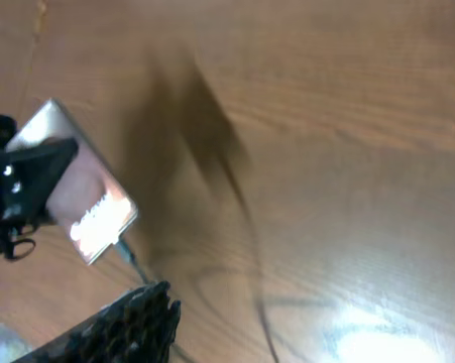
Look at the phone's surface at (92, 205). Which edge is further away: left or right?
Left
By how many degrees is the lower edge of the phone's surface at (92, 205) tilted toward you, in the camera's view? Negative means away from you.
0
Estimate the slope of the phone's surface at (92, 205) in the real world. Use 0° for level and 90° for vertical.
16 degrees
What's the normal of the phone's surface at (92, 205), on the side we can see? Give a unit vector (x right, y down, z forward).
(-0.42, -0.06, -0.91)
